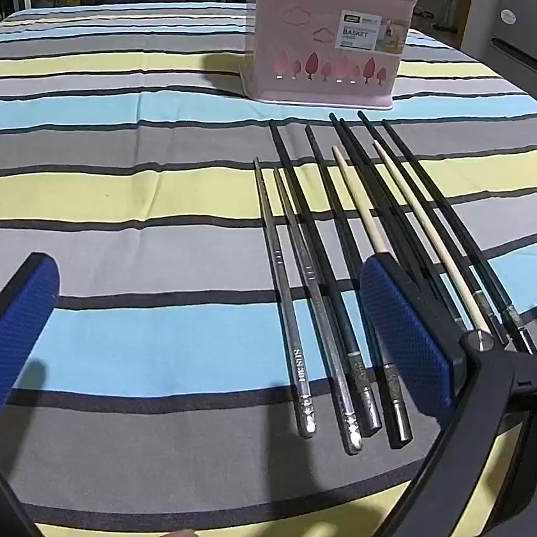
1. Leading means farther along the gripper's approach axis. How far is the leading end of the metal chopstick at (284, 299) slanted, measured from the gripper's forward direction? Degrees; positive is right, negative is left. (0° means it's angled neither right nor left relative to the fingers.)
-2
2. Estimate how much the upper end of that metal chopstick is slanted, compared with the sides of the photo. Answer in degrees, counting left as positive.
11
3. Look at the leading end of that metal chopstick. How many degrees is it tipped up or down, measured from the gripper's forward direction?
up by 20 degrees
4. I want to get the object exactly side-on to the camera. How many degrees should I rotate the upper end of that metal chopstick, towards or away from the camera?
turn it towards the camera by 36 degrees
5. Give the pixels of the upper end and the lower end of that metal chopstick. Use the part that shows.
(254, 159) and (310, 437)
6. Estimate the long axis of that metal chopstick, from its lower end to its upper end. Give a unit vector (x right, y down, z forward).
[-0.15, -0.79, 0.59]
